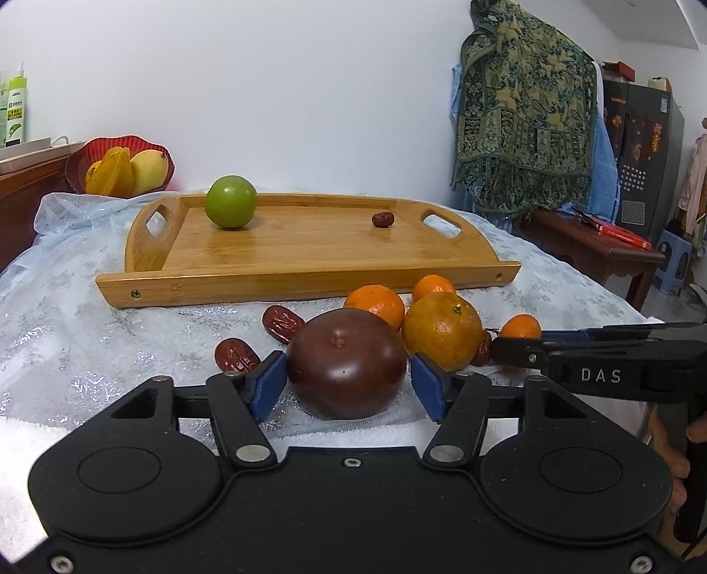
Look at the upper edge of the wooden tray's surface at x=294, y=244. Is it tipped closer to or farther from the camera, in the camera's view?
farther

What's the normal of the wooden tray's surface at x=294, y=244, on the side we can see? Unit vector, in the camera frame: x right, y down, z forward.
[0.12, -0.89, -0.45]

